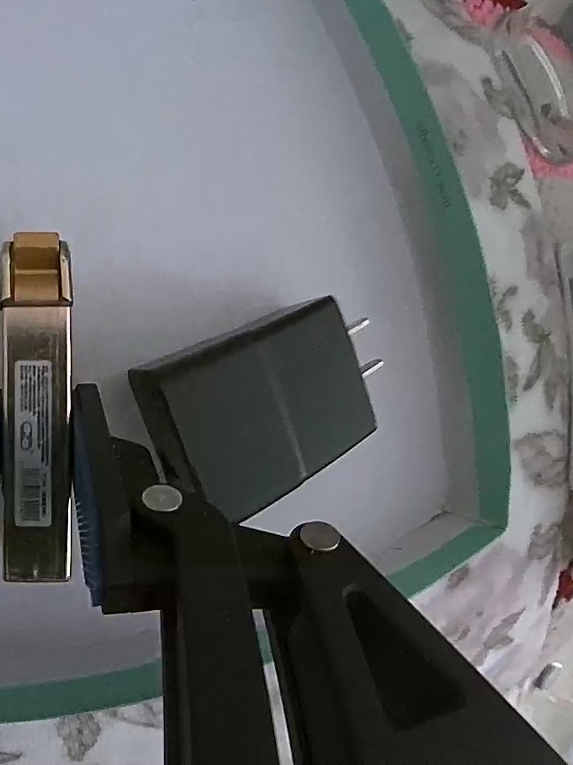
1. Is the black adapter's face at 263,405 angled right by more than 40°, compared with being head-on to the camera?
No
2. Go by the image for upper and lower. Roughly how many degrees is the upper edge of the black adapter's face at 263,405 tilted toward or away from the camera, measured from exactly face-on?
Toward by 3°
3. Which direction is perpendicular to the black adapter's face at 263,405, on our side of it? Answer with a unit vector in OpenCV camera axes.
(0.52, 0.00, -0.86)
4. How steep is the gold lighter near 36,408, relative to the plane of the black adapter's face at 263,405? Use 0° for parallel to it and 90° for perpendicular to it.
1°
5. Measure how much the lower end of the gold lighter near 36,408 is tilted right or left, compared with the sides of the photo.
0°
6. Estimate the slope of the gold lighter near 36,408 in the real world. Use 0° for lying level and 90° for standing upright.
0°
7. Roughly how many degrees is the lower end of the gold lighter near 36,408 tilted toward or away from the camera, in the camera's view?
Away by 5°
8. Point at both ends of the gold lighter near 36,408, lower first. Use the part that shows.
35,582 and 37,232
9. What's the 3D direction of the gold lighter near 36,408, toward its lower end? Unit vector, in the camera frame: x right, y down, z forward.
(0.03, 1.00, 0.04)
